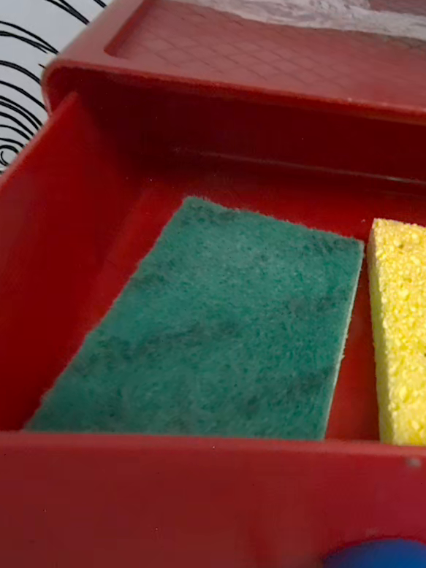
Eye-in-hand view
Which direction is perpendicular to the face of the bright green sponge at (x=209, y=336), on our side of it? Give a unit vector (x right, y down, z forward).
[-0.06, -0.72, -0.69]
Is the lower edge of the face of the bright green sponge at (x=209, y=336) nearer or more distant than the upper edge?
Nearer
